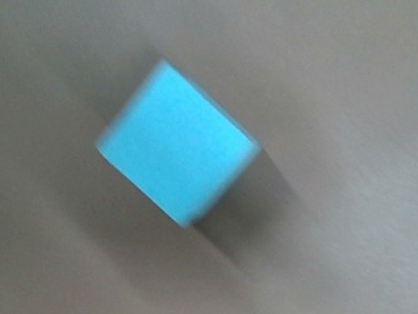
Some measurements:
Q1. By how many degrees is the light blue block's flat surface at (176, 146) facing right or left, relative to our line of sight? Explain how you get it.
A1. Normal (right, down, forward): [-0.16, -0.01, -0.99]
Result: 13 deg left.

